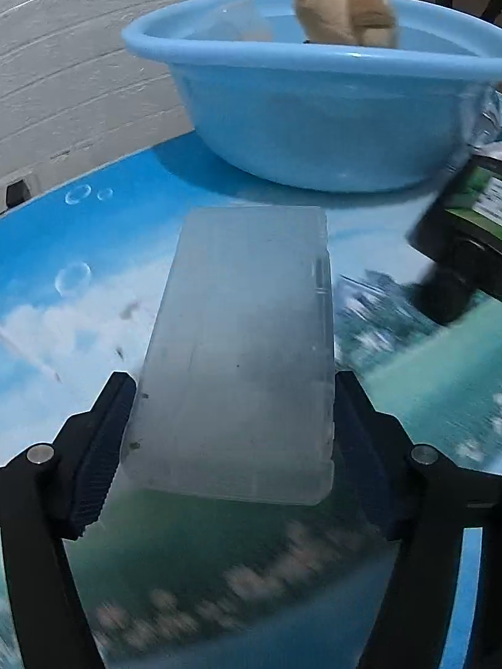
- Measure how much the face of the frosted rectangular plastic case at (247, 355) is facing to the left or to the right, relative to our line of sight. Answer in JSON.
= {"direction": "right", "degrees": 1}
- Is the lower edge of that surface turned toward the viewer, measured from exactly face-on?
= yes
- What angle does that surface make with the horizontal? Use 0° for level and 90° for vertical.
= 7 degrees
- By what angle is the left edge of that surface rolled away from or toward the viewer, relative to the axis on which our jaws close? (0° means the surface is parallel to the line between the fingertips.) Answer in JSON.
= {"direction": "away", "degrees": 3}
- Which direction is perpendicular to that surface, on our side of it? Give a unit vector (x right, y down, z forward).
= [0.02, -0.48, -0.88]
